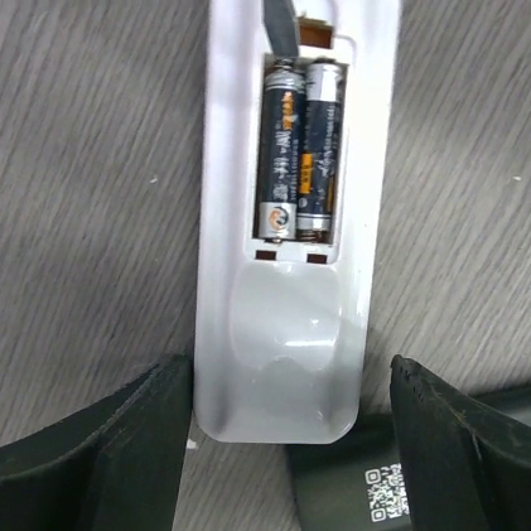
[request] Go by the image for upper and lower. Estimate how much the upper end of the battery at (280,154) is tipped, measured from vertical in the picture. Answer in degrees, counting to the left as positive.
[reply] -4
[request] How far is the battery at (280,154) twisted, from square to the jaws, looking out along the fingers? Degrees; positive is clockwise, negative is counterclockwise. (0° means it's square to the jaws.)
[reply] 5
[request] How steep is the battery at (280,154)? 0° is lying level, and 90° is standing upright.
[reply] 2 deg
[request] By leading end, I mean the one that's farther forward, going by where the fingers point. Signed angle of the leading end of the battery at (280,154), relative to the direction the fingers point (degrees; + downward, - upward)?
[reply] -52
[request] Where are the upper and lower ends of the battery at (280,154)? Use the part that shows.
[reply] (286,59) and (274,240)
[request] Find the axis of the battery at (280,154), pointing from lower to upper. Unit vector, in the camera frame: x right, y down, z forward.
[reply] [0.06, -0.99, -0.13]
